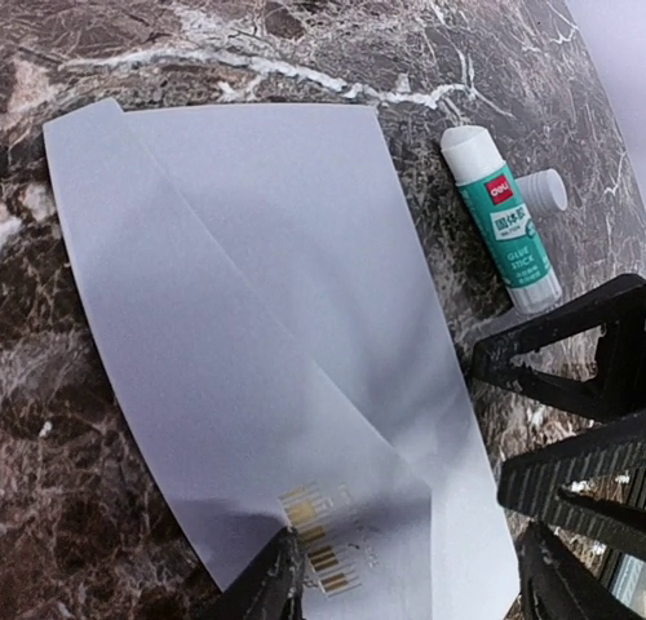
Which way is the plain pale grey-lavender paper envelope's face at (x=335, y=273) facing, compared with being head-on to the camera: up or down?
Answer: Up.
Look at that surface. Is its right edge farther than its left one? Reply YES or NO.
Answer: YES
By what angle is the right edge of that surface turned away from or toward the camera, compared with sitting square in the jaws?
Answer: Away by 48°.
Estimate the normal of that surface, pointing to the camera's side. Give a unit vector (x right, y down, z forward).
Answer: [0.60, -0.14, -0.79]
